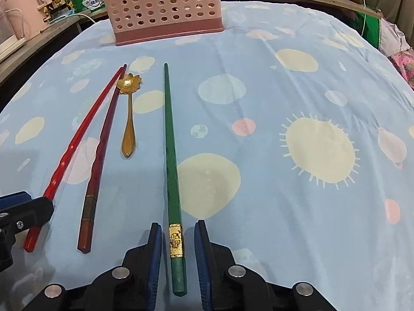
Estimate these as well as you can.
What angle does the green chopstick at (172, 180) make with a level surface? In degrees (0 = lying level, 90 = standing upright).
1 deg

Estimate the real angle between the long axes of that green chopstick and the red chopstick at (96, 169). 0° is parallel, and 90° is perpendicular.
1 deg

